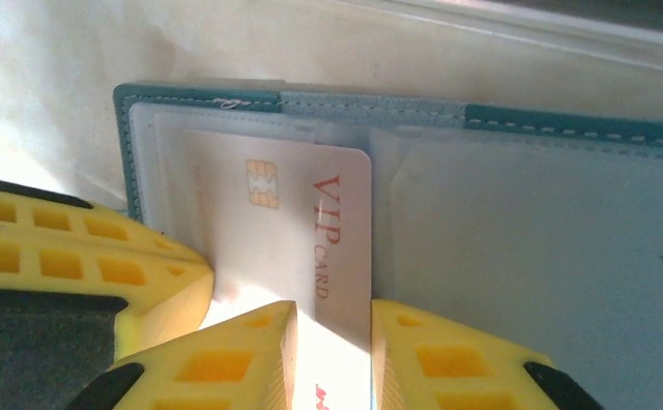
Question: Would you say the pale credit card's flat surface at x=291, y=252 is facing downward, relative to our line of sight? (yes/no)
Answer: yes

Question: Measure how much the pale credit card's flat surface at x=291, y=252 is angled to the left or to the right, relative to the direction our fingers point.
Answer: 27° to the left

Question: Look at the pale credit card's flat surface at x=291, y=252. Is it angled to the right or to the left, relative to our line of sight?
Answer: to the left

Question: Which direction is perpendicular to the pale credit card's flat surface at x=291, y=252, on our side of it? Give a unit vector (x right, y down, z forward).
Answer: (-0.45, 0.29, -0.85)

